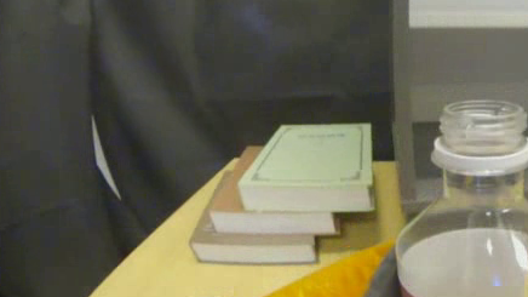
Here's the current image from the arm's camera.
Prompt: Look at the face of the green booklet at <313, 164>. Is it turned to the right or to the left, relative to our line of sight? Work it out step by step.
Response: Normal (right, down, forward): x=-0.14, y=-0.92, z=-0.37
Result: left

